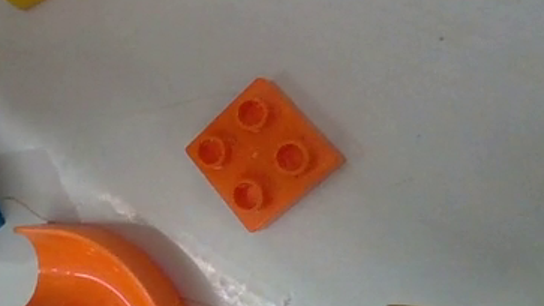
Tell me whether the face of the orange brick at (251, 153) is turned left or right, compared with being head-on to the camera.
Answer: left
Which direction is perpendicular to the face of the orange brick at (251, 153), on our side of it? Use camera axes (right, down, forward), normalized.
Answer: x=-0.34, y=-0.04, z=-0.94
